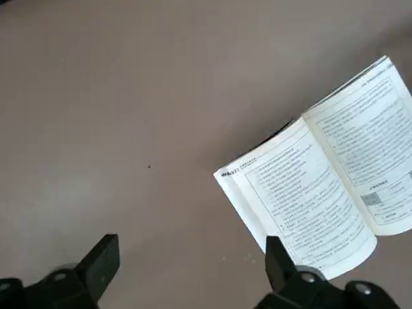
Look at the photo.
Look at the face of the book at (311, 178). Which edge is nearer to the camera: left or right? left
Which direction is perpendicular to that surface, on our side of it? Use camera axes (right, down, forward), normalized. x=0.17, y=-0.01, z=-0.99
